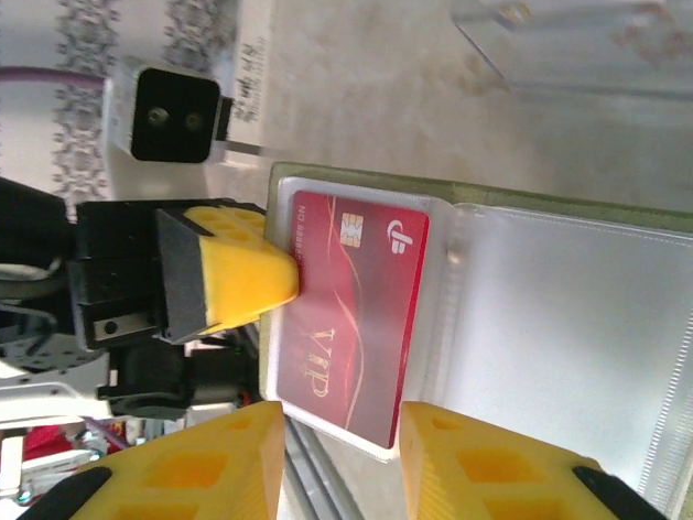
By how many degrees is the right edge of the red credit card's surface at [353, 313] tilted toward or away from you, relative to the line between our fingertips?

35 degrees toward

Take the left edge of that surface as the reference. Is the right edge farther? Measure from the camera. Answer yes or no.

no

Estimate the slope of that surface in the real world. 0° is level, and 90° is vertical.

29 degrees

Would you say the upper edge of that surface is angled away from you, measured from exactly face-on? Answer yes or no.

no

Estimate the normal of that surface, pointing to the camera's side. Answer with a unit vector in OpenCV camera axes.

(-0.56, 0.11, -0.82)

